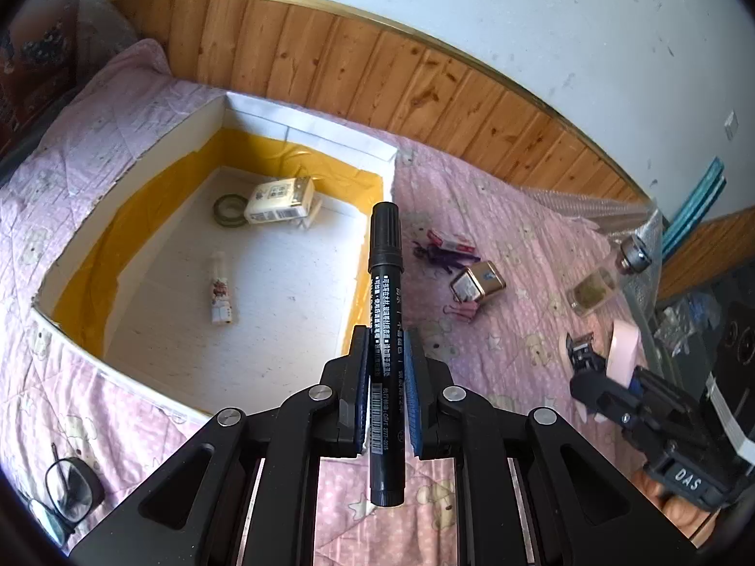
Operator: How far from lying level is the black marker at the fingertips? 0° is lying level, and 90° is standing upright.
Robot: 13 degrees
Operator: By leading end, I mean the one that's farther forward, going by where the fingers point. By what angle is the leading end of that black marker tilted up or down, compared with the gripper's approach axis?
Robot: 50 degrees up
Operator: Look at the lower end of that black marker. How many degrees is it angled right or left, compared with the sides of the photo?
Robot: 1 degree right
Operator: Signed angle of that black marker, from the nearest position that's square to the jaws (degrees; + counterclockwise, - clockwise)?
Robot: 1
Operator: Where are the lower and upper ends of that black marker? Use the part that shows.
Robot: column 388, row 506 and column 384, row 202
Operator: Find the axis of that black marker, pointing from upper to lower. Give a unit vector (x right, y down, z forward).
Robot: (0.00, 0.94, -0.33)
